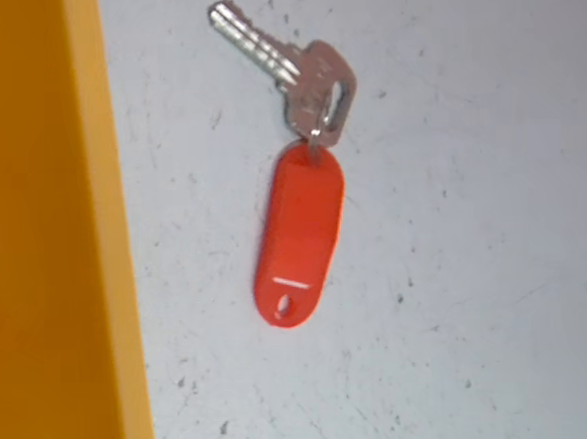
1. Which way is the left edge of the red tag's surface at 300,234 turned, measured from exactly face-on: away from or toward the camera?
Toward the camera
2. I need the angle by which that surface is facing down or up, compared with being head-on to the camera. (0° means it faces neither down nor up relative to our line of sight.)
3° up
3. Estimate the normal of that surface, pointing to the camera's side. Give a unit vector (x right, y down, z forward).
[0.68, -0.05, -0.73]
